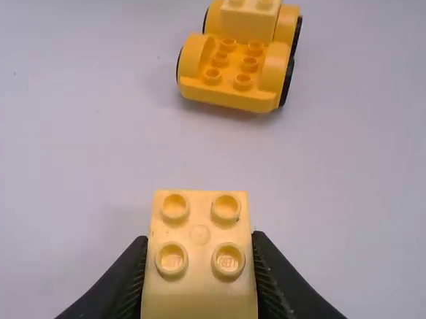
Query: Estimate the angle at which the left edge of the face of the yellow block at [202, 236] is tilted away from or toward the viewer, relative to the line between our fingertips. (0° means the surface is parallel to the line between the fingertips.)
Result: Away by 1°
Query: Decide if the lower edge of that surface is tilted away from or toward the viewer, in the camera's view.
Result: Toward
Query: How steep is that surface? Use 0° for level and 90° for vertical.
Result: 3°
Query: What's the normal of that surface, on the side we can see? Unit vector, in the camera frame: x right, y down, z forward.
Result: x=0.02, y=-0.56, z=-0.83
